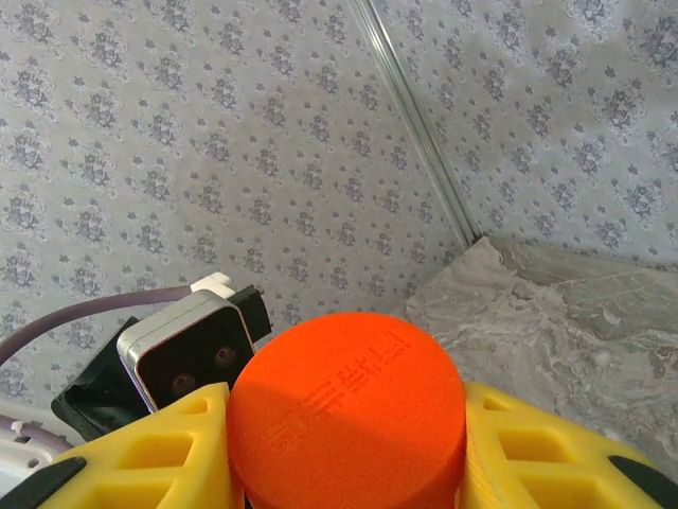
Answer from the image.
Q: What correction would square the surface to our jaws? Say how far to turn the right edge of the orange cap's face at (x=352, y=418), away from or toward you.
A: turn it 3 degrees away from me
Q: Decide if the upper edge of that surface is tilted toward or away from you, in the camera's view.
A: away from me
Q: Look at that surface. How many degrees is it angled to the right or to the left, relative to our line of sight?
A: 3 degrees to the left
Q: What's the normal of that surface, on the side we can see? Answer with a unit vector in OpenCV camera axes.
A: x=-0.07, y=-0.78, z=-0.62
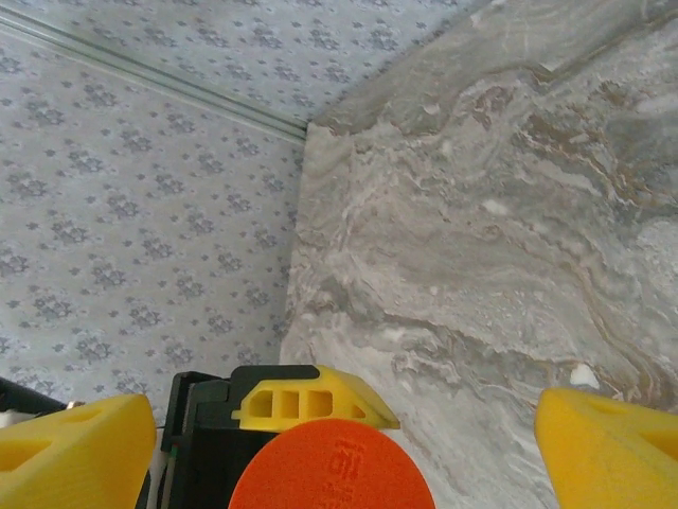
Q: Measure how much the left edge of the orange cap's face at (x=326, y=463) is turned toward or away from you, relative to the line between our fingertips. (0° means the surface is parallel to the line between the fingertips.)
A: 2 degrees away from me
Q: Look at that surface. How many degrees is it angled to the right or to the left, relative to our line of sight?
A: 4 degrees to the left
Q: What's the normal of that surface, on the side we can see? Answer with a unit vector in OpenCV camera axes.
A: x=-0.04, y=-0.38, z=-0.92
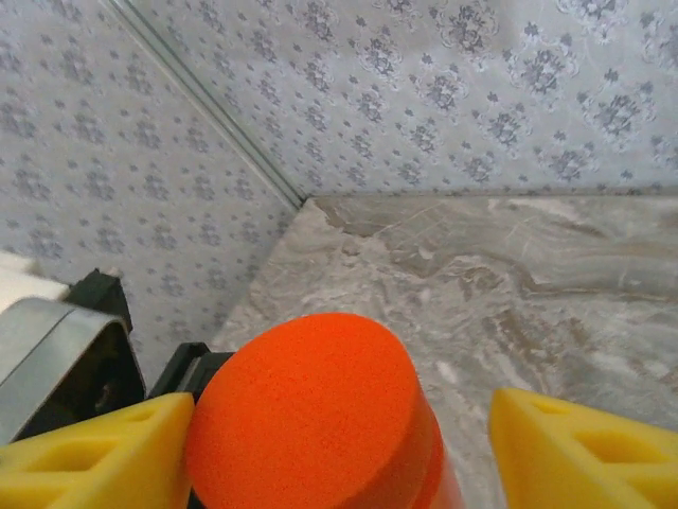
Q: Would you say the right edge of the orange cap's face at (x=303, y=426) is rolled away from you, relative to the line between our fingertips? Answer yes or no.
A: no
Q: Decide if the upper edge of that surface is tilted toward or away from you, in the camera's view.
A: away from me
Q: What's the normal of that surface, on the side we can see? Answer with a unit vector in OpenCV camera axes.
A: x=-0.28, y=-0.75, z=-0.60
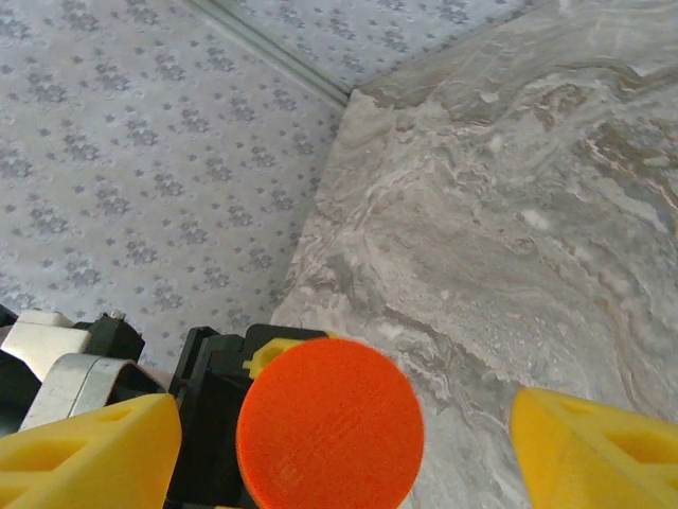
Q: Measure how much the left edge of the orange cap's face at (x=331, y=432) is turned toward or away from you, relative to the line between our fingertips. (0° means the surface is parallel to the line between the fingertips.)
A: 8 degrees toward me
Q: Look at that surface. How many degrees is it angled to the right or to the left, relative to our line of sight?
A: 6 degrees to the right
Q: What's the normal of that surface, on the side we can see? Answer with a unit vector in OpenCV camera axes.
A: x=0.12, y=-0.37, z=-0.92
